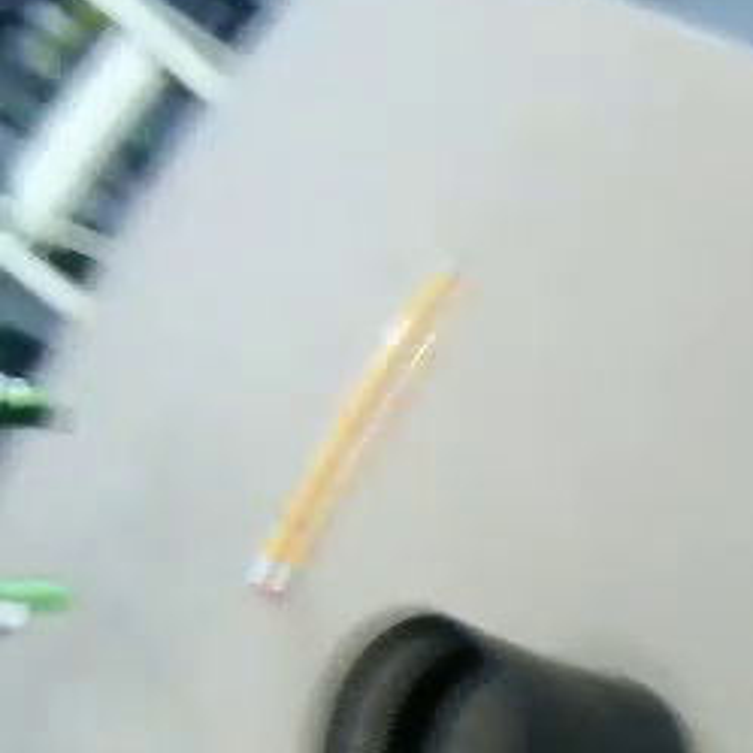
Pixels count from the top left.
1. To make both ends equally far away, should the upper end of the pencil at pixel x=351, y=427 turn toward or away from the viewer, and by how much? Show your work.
Ends: upper x=450, y=272; lower x=261, y=588
Axis, lower to upper (right, down, forward): x=0.54, y=-0.84, z=-0.01
Result: Turn it 4° away from the viewer.
